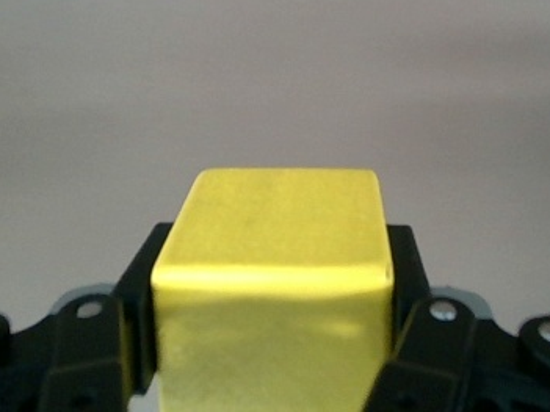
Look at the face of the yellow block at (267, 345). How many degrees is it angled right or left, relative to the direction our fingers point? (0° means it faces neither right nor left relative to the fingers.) 2 degrees left
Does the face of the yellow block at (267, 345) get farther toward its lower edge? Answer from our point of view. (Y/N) Y
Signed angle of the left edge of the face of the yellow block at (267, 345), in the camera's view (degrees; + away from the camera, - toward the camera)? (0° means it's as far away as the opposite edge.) 7
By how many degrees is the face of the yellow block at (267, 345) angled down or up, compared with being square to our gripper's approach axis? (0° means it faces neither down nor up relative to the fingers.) 1 degree up
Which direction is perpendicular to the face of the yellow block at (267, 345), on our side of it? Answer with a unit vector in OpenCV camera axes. [-0.10, 0.35, -0.93]
